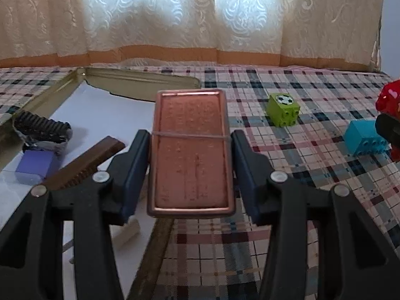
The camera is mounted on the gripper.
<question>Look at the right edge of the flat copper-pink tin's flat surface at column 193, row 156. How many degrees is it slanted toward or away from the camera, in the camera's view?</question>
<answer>2° toward the camera.</answer>
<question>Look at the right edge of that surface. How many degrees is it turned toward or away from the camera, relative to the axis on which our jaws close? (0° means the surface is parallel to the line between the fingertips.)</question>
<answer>3° toward the camera.</answer>
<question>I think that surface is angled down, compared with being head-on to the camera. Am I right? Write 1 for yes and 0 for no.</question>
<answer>0</answer>
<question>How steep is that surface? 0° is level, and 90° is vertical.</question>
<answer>23°.</answer>
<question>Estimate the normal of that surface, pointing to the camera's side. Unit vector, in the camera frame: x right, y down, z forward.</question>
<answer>(0.00, -0.38, -0.93)</answer>
